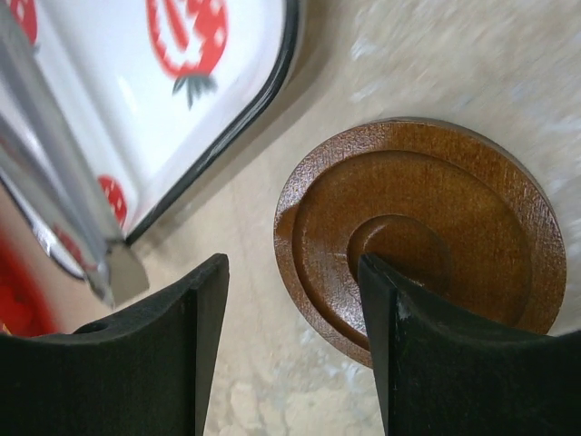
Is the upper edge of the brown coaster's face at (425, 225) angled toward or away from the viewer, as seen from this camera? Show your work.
Normal (right, down, forward): x=-0.52, y=0.32, z=-0.79
Result: Toward the viewer.

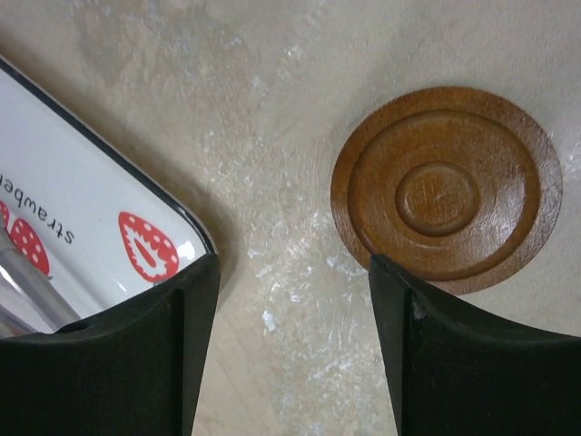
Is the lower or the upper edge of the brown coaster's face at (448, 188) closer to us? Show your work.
Normal (right, down, forward): x=-0.32, y=0.29, z=-0.90
Result: The upper edge.

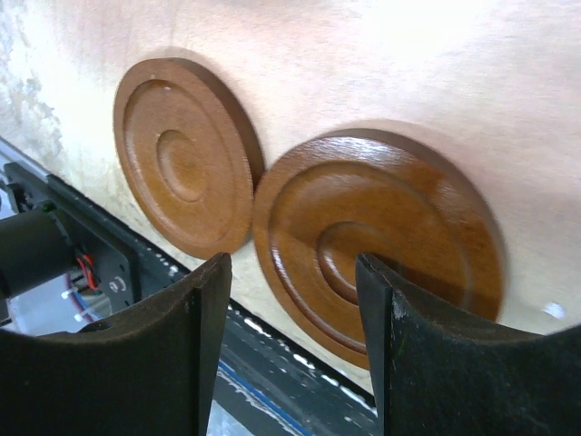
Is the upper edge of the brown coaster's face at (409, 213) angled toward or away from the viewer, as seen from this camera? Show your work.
Normal (right, down, forward): x=-0.57, y=0.39, z=-0.72
Result: Toward the viewer.

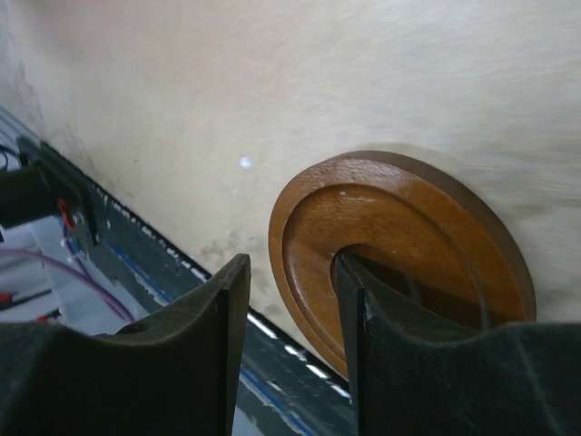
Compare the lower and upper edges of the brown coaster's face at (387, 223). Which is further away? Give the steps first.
Normal (right, down, forward): x=-0.69, y=0.32, z=-0.65
Result: The lower edge.

